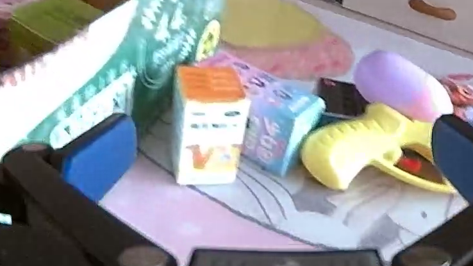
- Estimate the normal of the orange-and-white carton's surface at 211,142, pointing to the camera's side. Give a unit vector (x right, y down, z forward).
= x=0.23, y=0.66, z=-0.72
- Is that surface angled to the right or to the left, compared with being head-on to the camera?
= To the right.
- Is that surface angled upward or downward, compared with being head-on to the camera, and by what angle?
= Downward by 43°.
